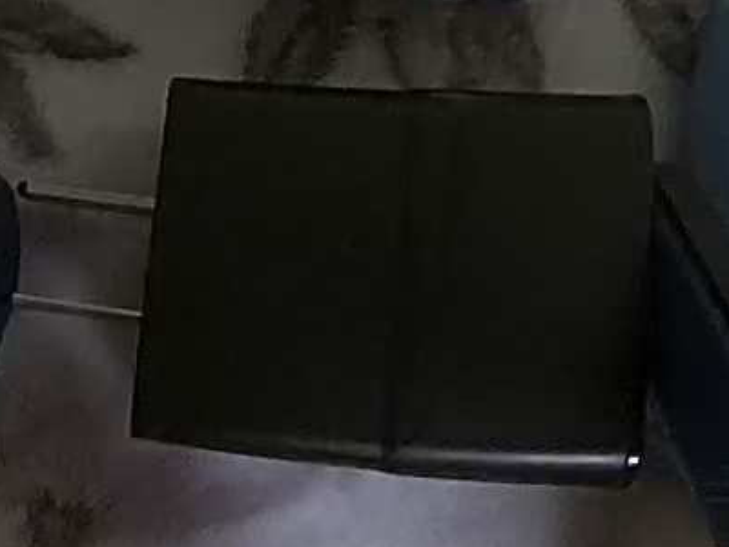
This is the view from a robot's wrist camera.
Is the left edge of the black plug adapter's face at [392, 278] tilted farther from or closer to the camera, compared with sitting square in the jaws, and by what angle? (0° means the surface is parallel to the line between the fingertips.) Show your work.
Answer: Normal (right, down, forward): x=-0.01, y=-0.06, z=-1.00
Line between the fingertips: x=1.00, y=-0.01, z=0.06
Result: farther by 4 deg
